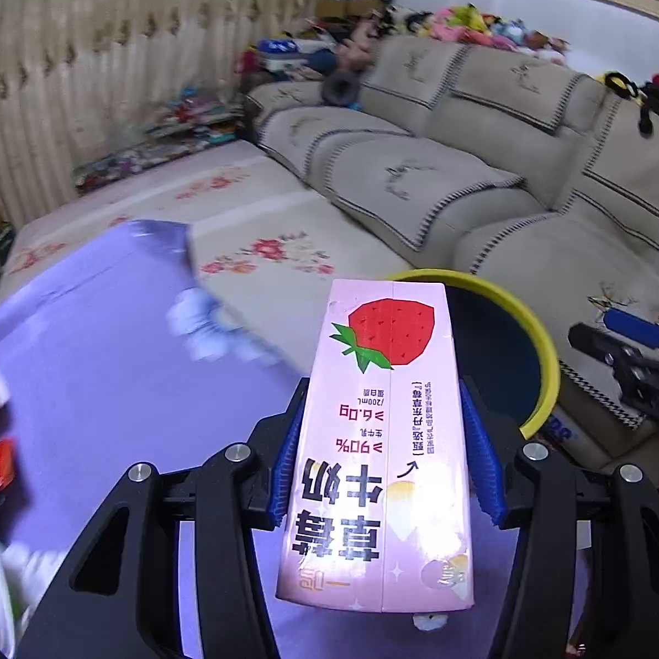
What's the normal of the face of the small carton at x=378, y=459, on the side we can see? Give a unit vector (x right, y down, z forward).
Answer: (-0.06, -0.68, -0.73)
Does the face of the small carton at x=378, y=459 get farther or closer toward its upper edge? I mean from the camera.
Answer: Farther.
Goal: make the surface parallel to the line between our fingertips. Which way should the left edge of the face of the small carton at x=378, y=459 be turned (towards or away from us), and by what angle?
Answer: Turn it away from us by 2 deg.
